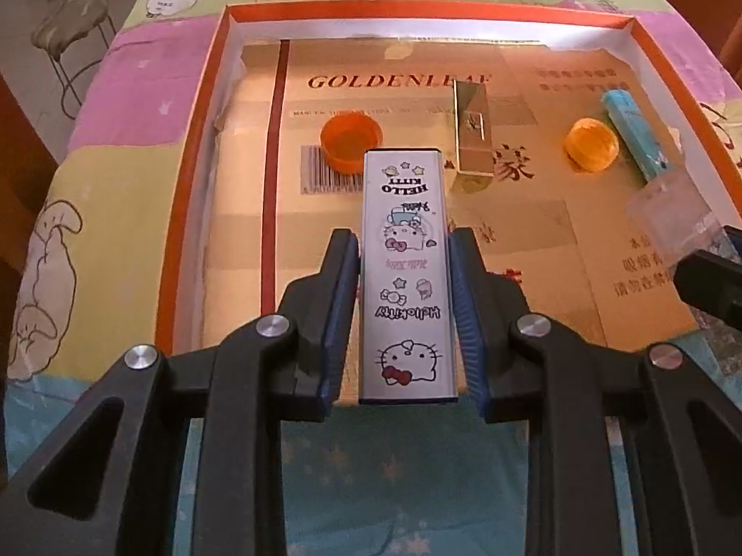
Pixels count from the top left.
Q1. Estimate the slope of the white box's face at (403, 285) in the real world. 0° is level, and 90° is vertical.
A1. 5 deg

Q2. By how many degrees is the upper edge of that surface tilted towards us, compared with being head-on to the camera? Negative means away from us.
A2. -18

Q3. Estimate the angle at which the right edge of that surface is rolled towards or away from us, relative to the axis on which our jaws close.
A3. 1 deg away from us

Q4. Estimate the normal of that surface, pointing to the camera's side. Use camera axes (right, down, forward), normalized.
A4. (-0.03, -0.33, -0.94)

